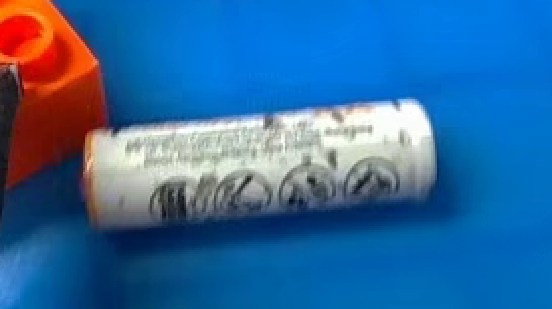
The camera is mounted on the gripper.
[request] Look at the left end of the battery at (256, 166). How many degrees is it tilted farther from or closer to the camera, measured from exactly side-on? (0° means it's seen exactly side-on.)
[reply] closer by 8 degrees
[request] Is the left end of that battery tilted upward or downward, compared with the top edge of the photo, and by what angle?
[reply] down by 8 degrees
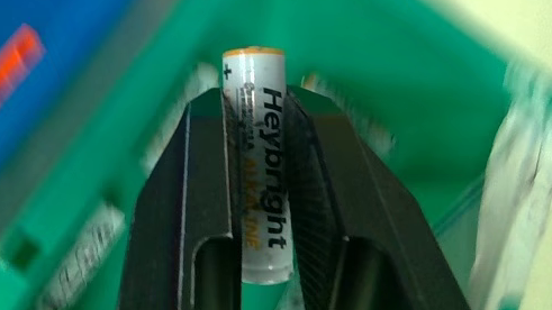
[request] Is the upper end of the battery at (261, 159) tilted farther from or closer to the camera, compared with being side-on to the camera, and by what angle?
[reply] farther by 1 degree
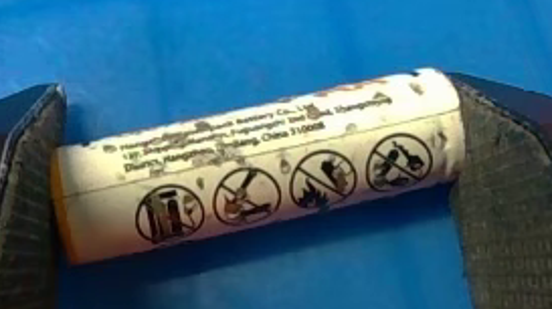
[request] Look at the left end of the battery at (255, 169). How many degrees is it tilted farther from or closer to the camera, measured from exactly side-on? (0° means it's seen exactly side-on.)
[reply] closer by 13 degrees
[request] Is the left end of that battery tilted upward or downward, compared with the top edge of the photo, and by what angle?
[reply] down by 14 degrees
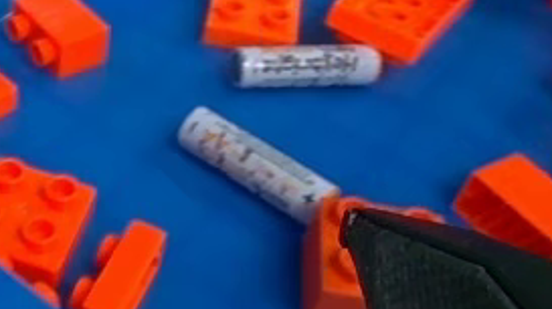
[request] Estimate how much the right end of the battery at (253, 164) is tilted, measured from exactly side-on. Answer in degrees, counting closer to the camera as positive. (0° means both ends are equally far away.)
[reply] 16
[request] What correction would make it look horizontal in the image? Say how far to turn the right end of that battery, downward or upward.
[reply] turn it up by 32 degrees
